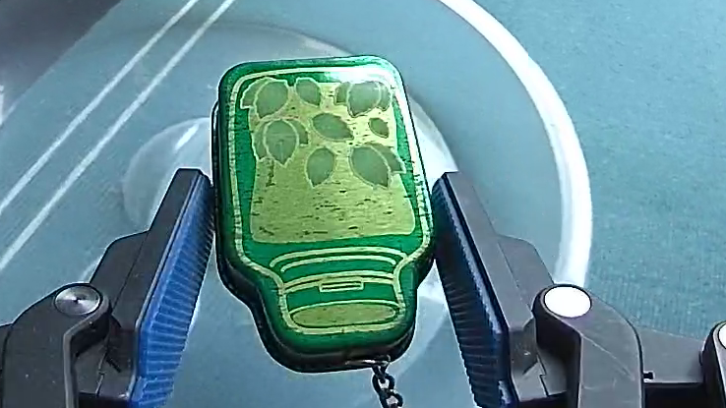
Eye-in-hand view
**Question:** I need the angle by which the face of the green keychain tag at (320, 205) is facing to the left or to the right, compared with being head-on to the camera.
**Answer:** to the right by 3 degrees

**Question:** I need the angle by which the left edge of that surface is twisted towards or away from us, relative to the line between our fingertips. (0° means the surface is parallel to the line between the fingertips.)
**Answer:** towards us by 2 degrees

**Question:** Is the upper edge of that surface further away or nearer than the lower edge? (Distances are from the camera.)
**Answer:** further away

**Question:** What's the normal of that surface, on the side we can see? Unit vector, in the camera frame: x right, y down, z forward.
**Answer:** [0.11, -0.37, -0.92]

